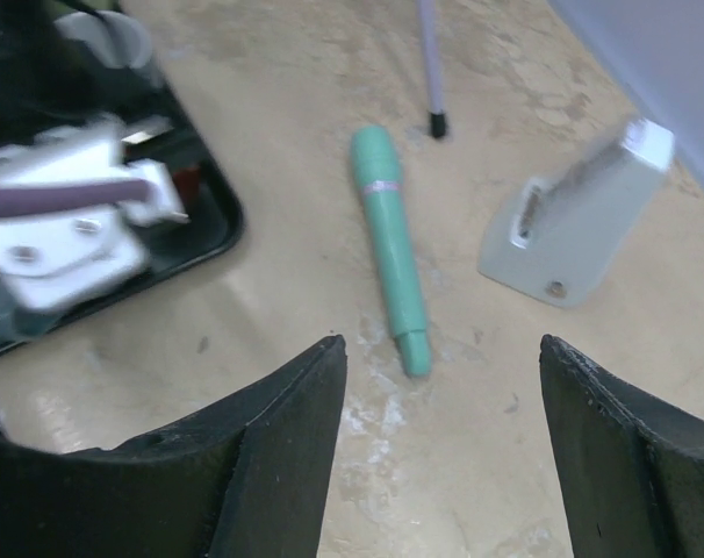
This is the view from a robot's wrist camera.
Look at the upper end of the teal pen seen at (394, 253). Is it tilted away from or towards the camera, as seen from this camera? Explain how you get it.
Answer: Ends: upper (368, 126); lower (419, 376)
Axis, lower to upper (right, down, forward): [-0.17, -0.95, 0.26]
Result: Away
